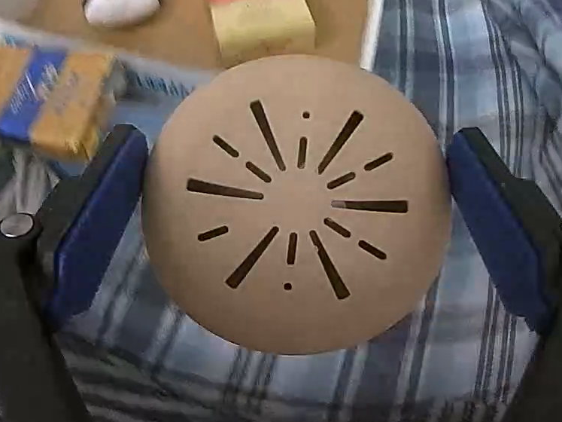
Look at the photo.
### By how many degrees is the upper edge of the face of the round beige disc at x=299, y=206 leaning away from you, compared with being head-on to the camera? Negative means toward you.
4

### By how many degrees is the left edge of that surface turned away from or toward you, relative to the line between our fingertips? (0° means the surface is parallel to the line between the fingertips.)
0°

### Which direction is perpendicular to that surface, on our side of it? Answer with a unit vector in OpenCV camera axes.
x=-0.02, y=-0.06, z=-1.00

